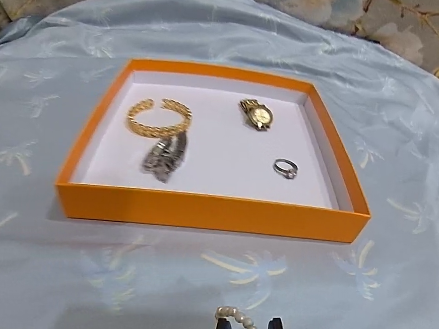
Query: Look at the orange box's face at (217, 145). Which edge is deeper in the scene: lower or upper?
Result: upper
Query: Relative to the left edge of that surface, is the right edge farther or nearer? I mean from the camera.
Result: farther
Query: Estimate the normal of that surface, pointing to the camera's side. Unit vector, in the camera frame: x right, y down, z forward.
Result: x=0.15, y=-0.75, z=-0.64
